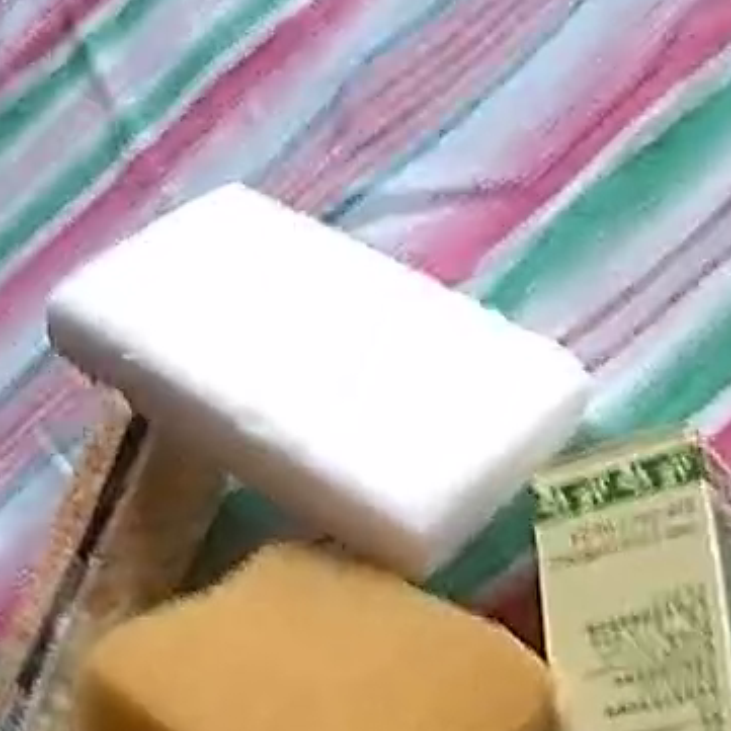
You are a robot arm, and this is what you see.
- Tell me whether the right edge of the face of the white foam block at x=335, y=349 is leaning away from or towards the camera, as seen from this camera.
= towards the camera
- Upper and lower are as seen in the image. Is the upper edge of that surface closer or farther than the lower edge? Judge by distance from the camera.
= farther
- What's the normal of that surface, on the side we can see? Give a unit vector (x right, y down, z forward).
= (-0.11, -0.72, -0.68)
